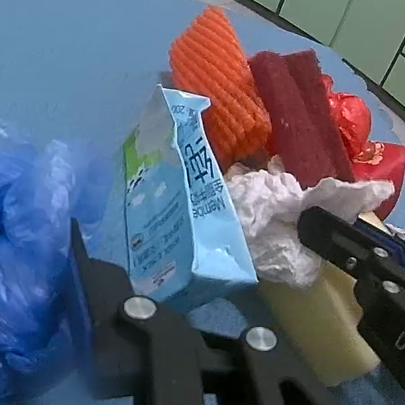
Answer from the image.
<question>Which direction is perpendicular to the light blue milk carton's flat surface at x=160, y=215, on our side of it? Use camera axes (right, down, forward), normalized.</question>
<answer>(-0.78, -0.27, -0.56)</answer>
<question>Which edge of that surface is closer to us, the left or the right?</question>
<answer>Right</answer>
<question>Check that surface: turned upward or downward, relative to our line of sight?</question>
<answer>Up</answer>
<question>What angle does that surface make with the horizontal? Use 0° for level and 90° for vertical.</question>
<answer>77°</answer>
